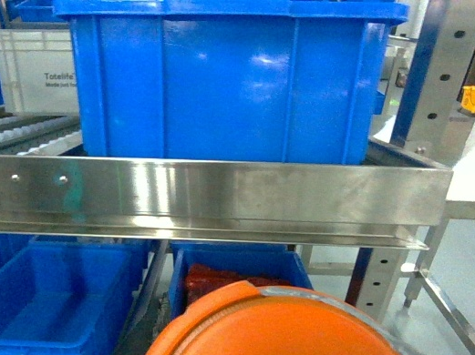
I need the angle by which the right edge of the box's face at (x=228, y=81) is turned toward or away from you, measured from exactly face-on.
away from me by 1°
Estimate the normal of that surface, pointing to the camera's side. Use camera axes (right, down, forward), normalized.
(0.04, 0.29, -0.95)
